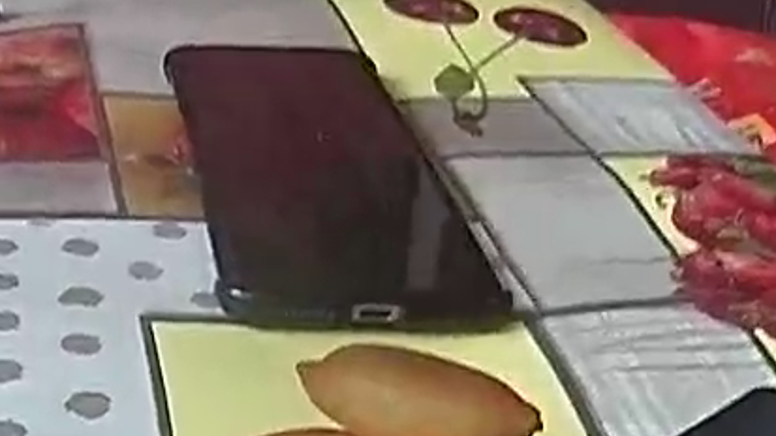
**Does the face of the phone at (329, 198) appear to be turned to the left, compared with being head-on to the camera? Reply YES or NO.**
NO

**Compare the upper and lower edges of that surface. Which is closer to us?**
Lower

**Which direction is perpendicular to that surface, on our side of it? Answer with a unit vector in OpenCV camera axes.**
x=0.13, y=-0.87, z=-0.48

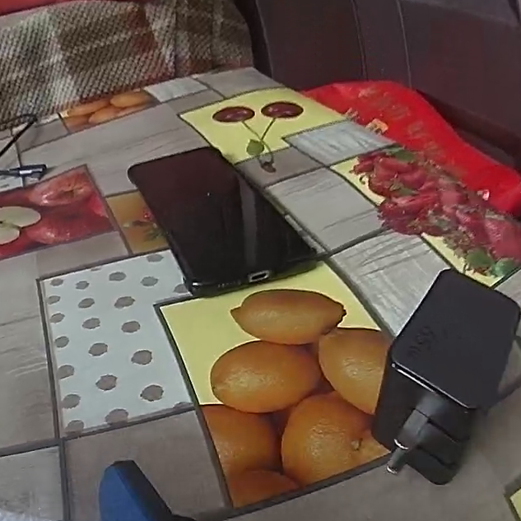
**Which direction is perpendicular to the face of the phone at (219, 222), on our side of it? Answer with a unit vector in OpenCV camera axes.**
x=-0.03, y=-0.82, z=-0.57

